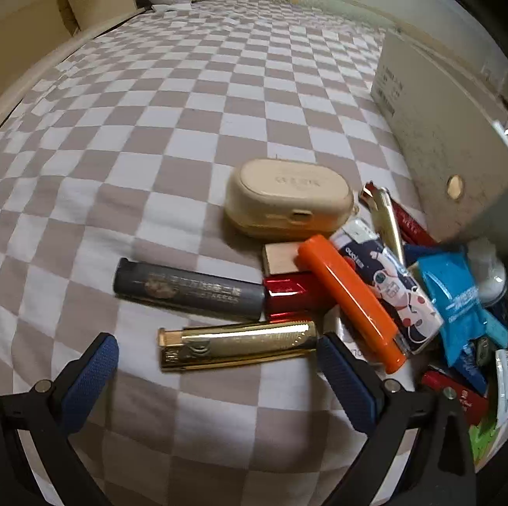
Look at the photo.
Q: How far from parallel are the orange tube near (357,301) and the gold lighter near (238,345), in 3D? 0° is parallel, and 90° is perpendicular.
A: 67°
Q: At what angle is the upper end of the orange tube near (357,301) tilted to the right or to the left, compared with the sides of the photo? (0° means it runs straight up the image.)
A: 36° to the left
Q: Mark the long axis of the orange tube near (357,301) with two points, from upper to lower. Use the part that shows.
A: (307,238) and (400,367)
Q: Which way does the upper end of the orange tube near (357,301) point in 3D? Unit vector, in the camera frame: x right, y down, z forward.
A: [-0.55, -0.73, 0.41]
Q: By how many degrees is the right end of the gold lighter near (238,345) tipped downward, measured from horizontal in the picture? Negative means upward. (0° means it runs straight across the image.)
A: -7
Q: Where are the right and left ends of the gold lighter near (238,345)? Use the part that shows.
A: (316,333) and (158,352)
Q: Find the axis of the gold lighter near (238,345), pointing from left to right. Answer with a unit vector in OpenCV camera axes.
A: [0.98, -0.09, 0.18]
